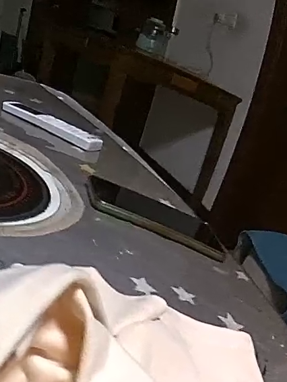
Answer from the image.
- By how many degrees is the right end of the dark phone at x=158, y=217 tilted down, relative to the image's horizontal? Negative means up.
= 24
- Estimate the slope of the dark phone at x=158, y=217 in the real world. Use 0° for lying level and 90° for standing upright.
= 1 degree
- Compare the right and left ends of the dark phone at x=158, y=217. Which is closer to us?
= Left
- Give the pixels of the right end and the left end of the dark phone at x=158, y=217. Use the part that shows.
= x=227, y=250 and x=87, y=188
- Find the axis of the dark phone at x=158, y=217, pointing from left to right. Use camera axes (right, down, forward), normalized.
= x=0.90, y=0.32, z=0.30
